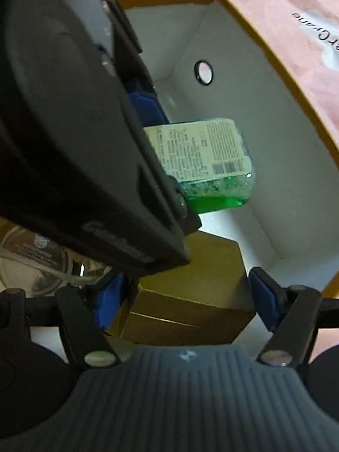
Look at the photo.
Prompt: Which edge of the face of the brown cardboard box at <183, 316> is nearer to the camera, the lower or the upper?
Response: upper

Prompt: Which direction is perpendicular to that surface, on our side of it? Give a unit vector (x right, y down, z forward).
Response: [-0.02, 0.51, -0.86]

